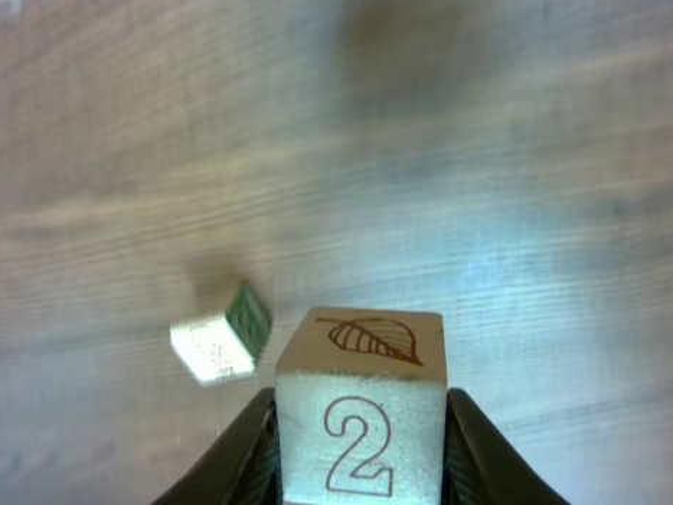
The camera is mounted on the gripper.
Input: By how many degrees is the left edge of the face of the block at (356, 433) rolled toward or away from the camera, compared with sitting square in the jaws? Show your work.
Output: Normal (right, down, forward): [-0.21, 0.28, -0.94]
Line between the fingertips: [1.00, 0.01, -0.06]
Result: 9 degrees away
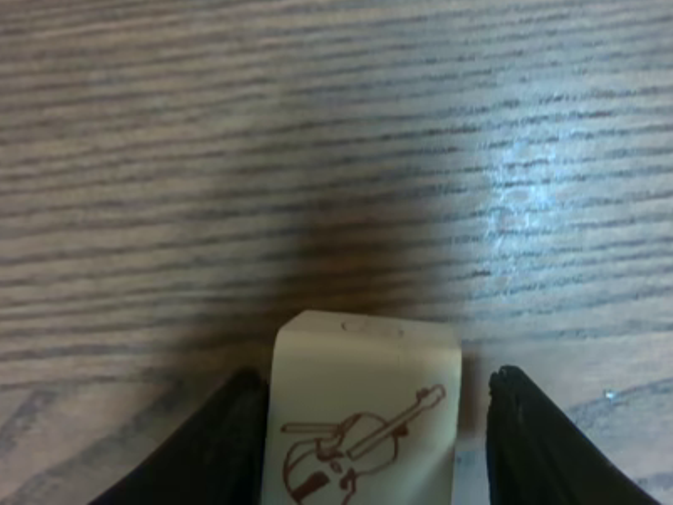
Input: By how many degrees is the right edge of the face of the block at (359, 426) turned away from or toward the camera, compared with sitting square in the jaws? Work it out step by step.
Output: Normal (right, down, forward): [-0.10, 0.03, -0.99]
Line between the fingertips: [1.00, 0.01, -0.06]
Result: 2 degrees toward
